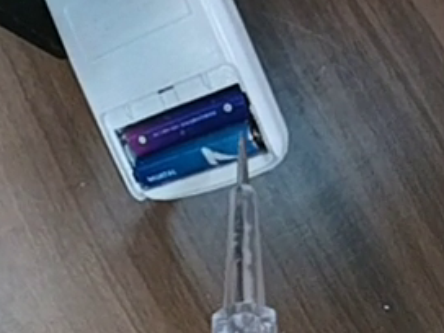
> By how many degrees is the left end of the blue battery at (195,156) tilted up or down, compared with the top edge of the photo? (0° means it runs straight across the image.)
21 degrees down
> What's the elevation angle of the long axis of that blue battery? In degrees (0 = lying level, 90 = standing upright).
31 degrees
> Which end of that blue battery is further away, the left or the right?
Left
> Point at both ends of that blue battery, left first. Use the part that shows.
(135,179) and (254,132)
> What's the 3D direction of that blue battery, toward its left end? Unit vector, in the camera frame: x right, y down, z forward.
x=-0.85, y=0.32, z=0.42
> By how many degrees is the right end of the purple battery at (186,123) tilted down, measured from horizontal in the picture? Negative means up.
-20
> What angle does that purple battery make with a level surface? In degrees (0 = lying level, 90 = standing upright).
30 degrees
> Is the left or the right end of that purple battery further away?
Left
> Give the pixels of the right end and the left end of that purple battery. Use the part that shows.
(247,100) and (124,145)
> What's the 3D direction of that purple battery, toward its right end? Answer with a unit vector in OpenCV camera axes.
x=0.86, y=-0.28, z=-0.41
